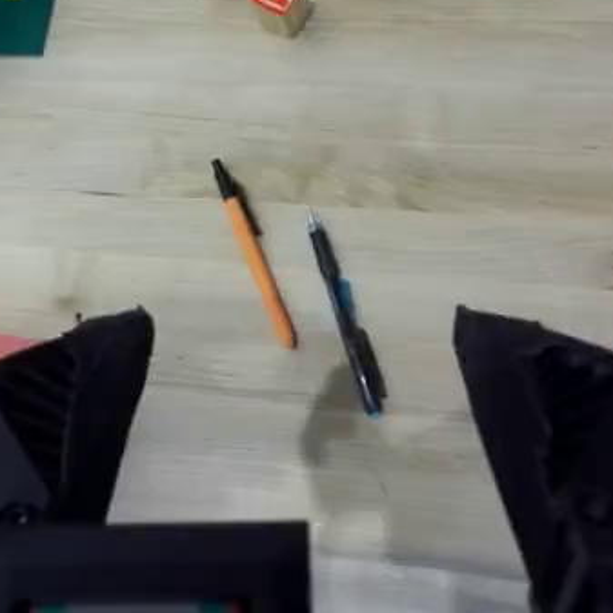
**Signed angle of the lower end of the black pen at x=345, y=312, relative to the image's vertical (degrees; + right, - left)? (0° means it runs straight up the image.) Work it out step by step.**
Ends: lower x=381, y=415; upper x=309, y=212
Result: 20

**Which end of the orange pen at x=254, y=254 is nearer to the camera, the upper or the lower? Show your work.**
Ends: upper x=217, y=158; lower x=291, y=349
Axis, lower to upper (right, down, forward): (-0.37, -0.91, 0.22)
Result: Lower

